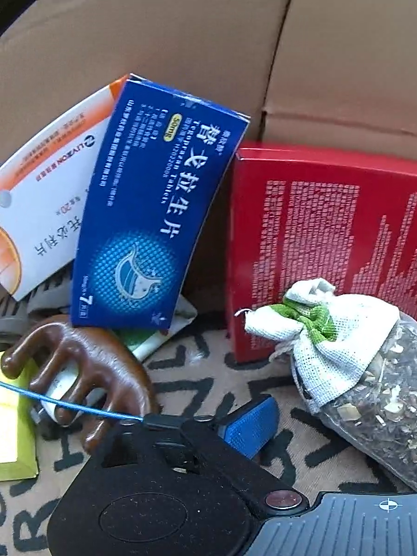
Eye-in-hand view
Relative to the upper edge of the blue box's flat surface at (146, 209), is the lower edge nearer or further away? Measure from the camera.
Further away
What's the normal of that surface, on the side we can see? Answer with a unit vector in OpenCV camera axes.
(0.23, 0.53, -0.81)
